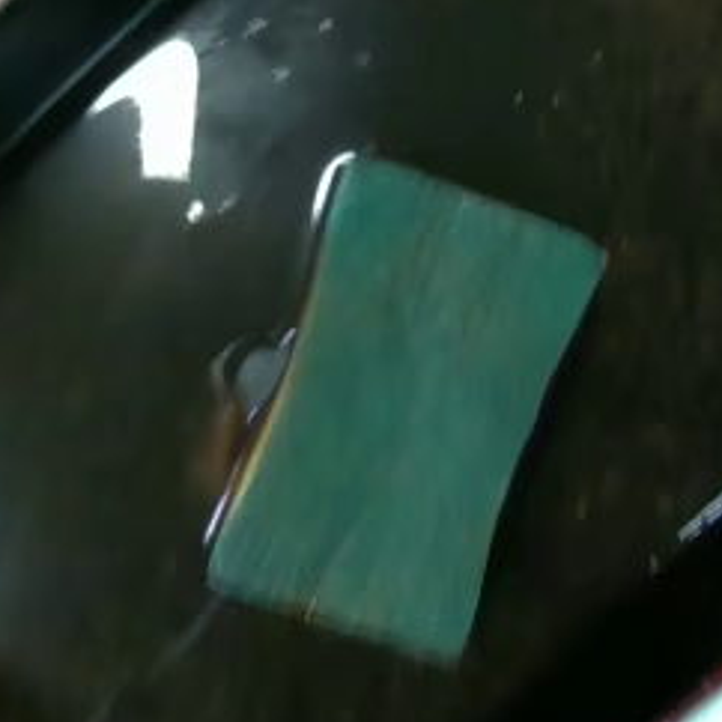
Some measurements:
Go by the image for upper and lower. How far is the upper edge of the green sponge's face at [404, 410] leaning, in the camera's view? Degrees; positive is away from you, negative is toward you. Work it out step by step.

Normal (right, down, forward): x=-0.08, y=0.09, z=-0.99
Result: -8

